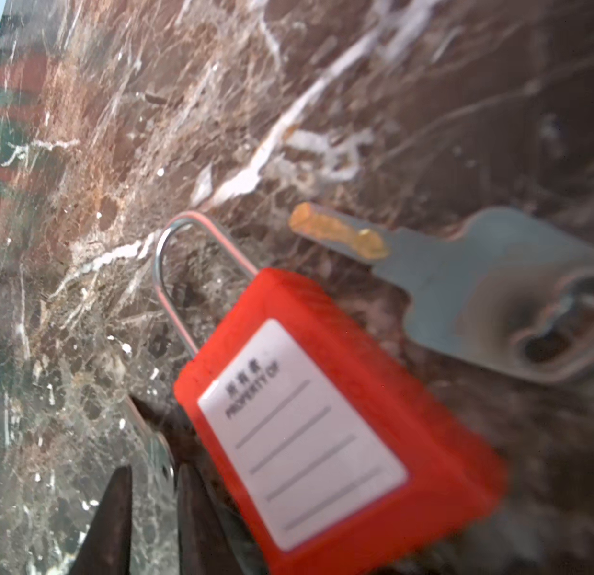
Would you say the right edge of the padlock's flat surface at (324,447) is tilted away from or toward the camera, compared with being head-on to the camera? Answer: Toward
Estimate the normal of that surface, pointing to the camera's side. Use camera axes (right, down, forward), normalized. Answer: [-0.42, -0.10, -0.90]
